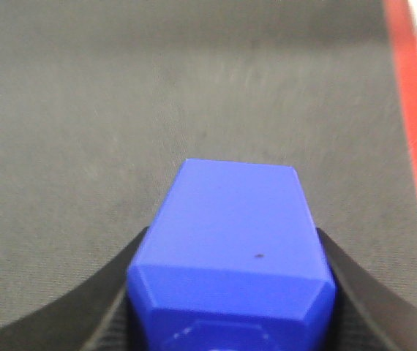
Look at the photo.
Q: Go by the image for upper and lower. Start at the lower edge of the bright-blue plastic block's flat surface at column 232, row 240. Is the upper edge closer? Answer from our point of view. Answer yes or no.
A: No
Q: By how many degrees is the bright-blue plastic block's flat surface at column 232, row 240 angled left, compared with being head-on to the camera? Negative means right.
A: -4
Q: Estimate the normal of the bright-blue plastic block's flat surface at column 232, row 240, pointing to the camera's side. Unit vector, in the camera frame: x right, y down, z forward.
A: [0.02, -0.90, -0.44]
